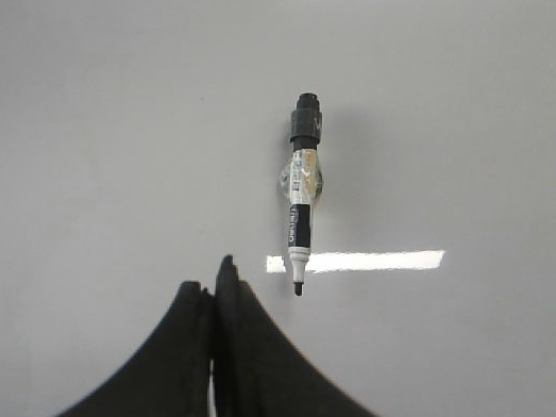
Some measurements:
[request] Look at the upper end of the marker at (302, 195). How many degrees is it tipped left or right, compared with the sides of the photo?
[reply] 3 deg right
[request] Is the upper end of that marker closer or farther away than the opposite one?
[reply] Farther away
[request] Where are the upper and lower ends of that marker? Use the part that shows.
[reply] (307, 94) and (298, 295)
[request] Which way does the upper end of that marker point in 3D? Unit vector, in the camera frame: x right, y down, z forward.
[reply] x=0.05, y=-0.99, z=0.14
